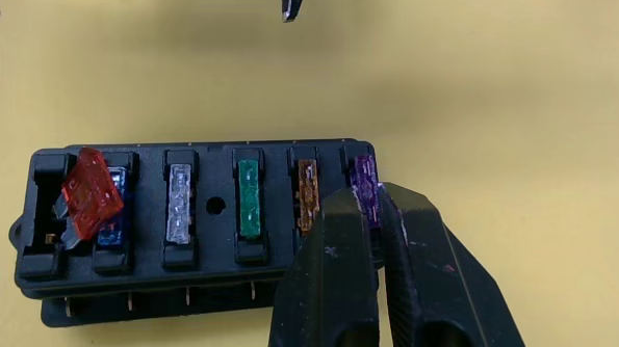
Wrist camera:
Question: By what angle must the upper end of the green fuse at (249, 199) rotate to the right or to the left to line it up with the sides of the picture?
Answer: turn it right by 2°

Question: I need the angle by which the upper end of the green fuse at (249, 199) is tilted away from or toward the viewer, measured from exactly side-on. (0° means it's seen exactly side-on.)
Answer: away by 18°

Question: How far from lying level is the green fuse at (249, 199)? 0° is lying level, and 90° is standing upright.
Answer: 7°

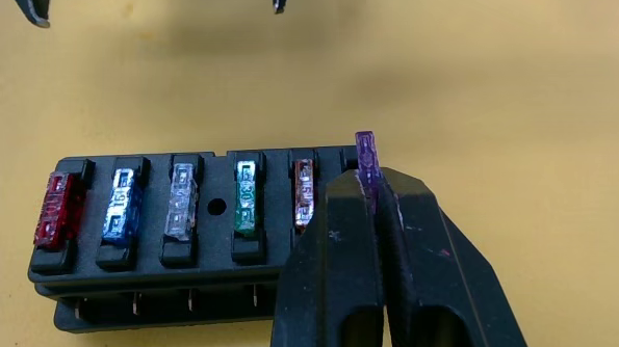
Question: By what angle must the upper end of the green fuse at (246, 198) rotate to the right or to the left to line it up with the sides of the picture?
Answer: turn it left by 1°

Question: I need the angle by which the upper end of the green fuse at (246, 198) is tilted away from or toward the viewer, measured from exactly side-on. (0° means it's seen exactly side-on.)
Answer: away by 24°

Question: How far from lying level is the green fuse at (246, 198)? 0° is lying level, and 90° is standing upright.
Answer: 5°

